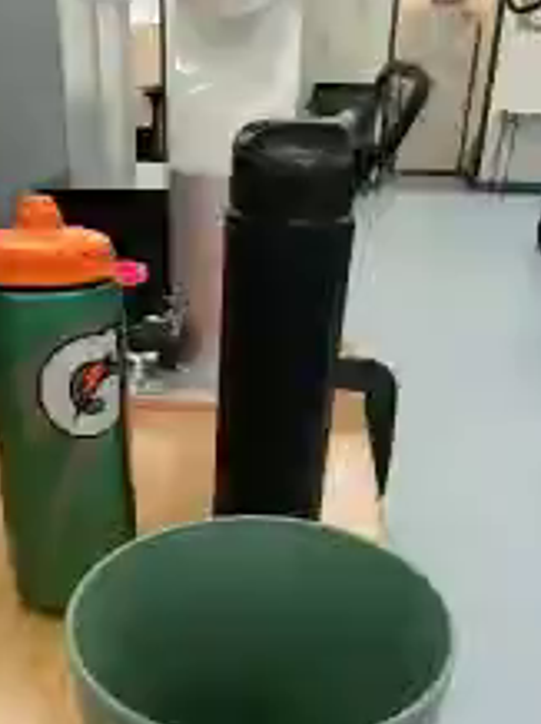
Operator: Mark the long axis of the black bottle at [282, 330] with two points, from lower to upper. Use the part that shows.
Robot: [270, 516] and [296, 117]
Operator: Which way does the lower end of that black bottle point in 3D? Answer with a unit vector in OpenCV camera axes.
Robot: x=-0.05, y=0.93, z=0.36
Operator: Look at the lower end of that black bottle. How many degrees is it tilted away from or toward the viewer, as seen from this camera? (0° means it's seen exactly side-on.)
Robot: 20 degrees away from the viewer
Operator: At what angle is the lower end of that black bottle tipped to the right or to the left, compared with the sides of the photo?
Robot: 4 degrees to the left
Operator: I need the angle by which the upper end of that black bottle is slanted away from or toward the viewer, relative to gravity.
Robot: 4 degrees toward the viewer
